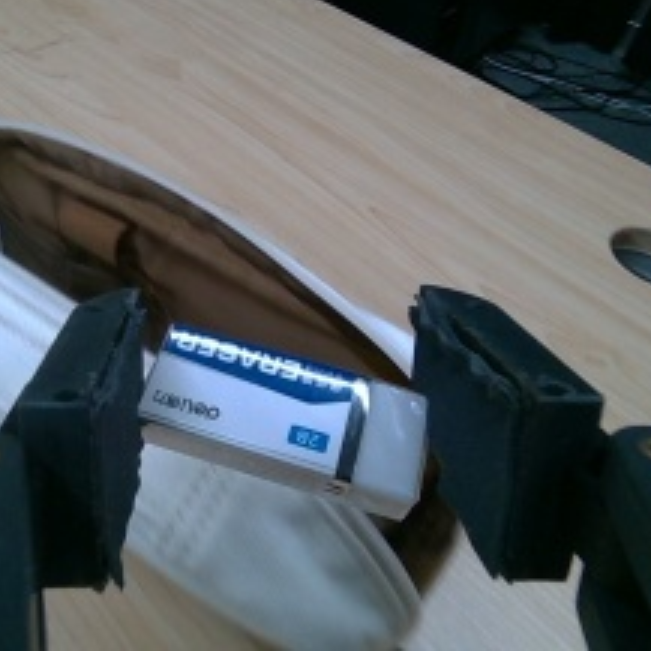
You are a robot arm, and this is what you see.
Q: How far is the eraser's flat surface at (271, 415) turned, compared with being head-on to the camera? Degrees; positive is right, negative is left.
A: 5
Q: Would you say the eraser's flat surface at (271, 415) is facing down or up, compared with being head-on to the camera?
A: Up
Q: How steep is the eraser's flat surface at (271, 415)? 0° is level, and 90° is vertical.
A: 11 degrees
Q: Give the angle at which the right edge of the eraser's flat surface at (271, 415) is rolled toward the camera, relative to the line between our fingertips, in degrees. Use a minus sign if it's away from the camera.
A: -1
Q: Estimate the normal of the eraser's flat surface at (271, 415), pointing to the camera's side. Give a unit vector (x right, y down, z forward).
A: [0.14, -0.49, -0.86]
